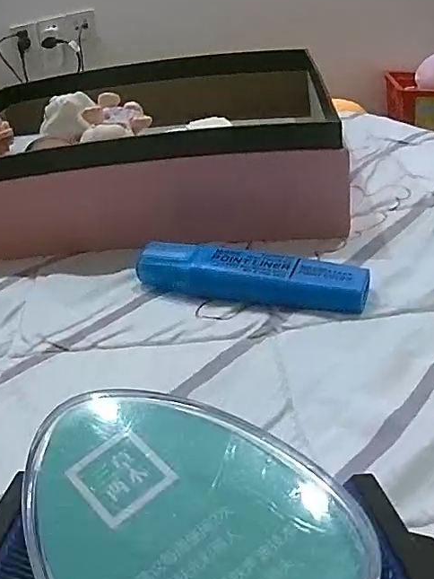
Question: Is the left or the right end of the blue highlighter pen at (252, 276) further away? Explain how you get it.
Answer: Ends: right (368, 293); left (136, 261)
Axis, left to right (right, down, forward): (0.92, 0.13, -0.38)
Result: left

